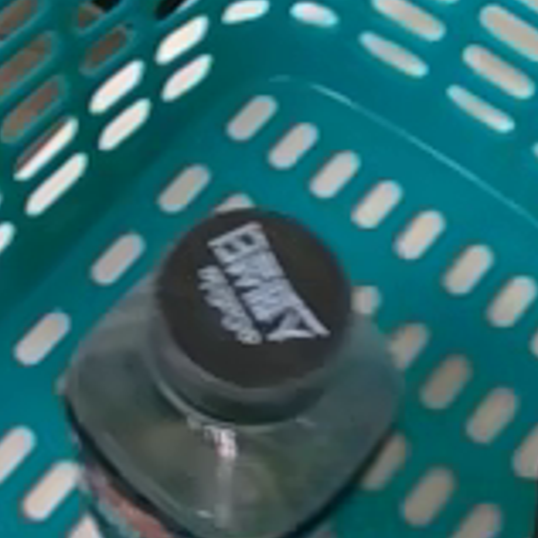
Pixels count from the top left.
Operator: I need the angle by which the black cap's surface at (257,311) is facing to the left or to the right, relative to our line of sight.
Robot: to the right by 7°
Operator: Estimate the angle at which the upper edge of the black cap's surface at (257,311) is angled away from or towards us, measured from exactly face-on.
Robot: away from us by 25°
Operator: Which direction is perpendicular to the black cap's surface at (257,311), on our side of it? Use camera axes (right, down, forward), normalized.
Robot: (0.12, -0.45, -0.89)
